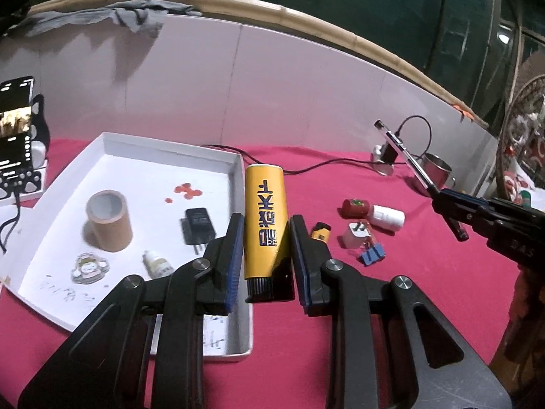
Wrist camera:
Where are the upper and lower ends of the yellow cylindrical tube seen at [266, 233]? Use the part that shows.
[264, 164] and [269, 301]
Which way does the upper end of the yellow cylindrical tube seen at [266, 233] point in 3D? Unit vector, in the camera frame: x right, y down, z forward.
[-0.04, -0.90, 0.43]
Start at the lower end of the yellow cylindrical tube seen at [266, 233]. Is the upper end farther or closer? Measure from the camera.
Farther.
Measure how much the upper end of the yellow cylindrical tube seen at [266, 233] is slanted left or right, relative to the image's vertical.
2 deg left.
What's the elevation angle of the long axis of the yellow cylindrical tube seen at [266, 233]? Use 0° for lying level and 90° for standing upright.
23 deg.
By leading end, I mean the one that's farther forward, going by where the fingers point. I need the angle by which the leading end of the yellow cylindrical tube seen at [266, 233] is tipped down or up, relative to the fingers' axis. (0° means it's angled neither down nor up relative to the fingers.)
40 deg up.
